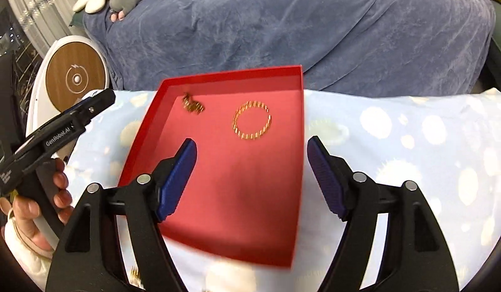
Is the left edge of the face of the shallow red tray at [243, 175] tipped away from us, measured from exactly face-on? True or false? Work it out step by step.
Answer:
Normal (right, down, forward): (-0.27, -0.39, -0.88)
Result: True
